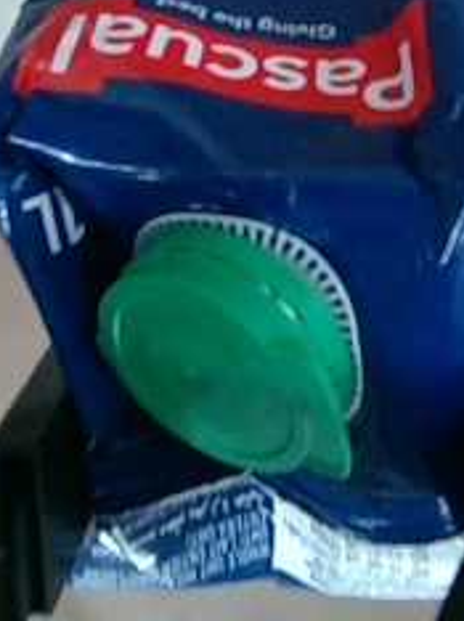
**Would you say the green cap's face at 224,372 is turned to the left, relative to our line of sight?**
Yep.

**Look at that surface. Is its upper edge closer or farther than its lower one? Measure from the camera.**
Closer.

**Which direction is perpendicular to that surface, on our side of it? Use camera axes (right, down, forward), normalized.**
x=-0.34, y=0.64, z=-0.69

